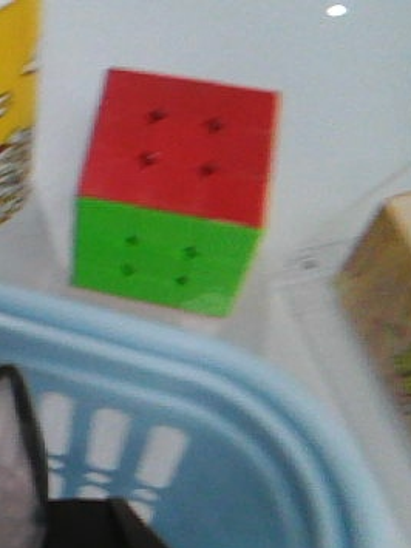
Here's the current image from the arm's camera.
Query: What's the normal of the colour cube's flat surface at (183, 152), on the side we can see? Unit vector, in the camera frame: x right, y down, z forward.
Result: x=0.21, y=-0.53, z=-0.82
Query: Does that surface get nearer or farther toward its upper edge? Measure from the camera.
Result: farther
